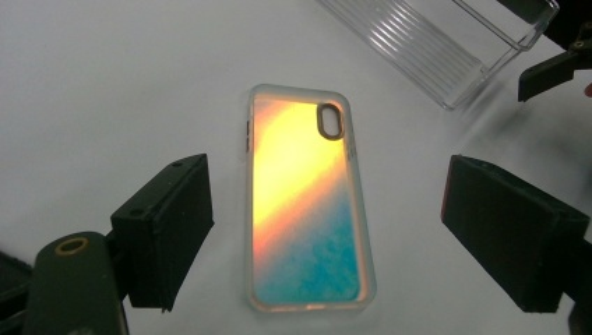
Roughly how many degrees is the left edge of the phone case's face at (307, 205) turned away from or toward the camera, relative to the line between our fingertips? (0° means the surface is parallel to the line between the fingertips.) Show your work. Normal (right, down, forward): [0.24, -0.44, -0.87]
Line between the fingertips: [1.00, 0.00, 0.00]
Result: 14° toward
